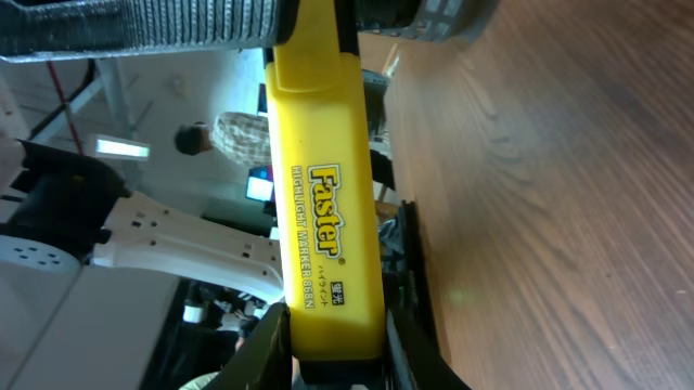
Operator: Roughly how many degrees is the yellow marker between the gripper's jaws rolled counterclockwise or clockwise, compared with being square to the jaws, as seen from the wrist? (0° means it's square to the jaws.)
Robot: 7° counterclockwise
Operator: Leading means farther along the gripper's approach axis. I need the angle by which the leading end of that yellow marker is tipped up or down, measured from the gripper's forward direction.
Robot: 66° up
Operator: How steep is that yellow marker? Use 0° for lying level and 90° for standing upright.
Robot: 16°
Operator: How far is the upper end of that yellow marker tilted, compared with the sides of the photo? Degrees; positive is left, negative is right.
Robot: 6
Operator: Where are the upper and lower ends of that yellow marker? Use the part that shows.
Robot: (305, 0) and (341, 362)
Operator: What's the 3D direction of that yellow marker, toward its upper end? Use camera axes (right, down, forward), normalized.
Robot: (-0.10, -0.99, -0.01)
